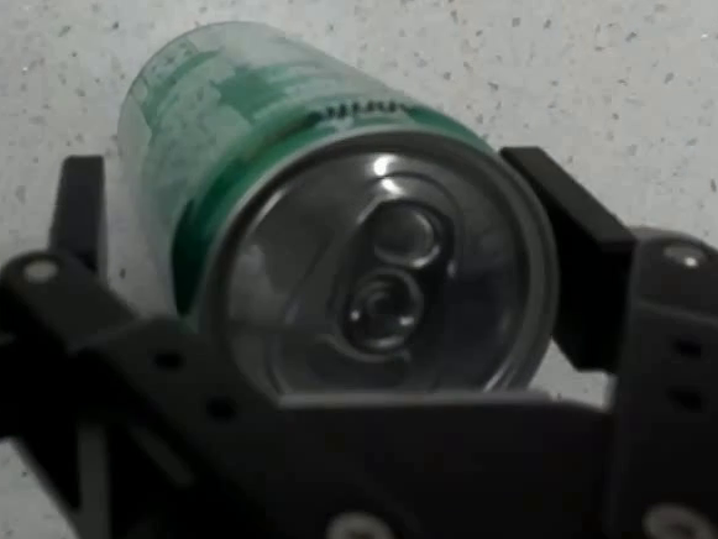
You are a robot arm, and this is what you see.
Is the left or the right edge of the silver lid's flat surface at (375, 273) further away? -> the right edge
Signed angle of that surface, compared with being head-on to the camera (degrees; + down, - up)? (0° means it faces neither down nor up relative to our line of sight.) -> 24
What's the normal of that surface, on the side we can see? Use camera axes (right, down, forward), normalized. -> [0.28, 0.39, -0.88]
